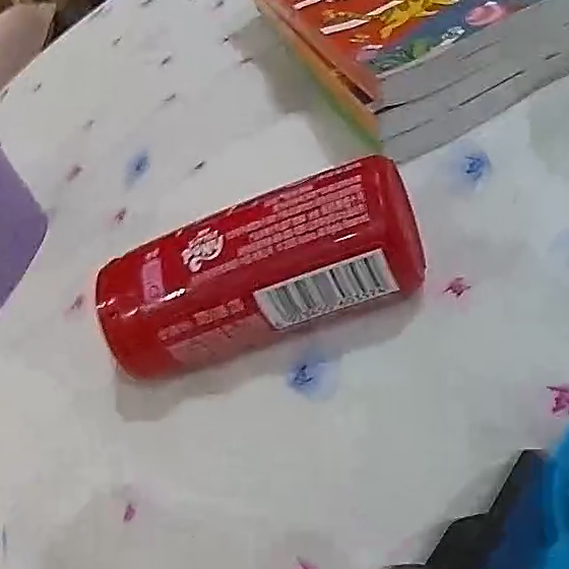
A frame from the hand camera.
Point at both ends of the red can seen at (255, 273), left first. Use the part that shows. (106, 344) and (412, 210)
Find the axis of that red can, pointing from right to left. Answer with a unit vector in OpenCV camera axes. x=-0.88, y=0.33, z=0.34
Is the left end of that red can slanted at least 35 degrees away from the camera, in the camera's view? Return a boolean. False
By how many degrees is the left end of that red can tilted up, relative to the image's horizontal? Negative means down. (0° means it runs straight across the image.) -24
